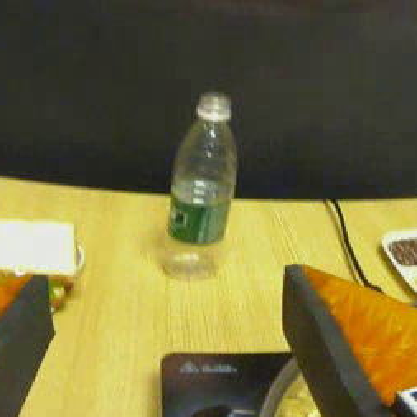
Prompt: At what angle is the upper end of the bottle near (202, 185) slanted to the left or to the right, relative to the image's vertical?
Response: 9 degrees to the right

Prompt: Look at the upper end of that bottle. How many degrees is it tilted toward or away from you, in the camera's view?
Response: 24 degrees toward me

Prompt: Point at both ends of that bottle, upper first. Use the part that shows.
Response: (215, 92) and (187, 277)

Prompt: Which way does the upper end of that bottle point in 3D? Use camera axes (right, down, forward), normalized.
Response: [0.12, -0.89, -0.44]

